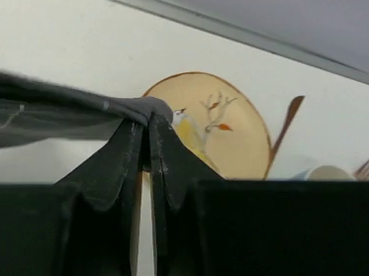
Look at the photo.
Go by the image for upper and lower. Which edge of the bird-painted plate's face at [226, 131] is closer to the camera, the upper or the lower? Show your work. Normal (right, down, forward): [0.30, -0.31, -0.90]
Result: Lower
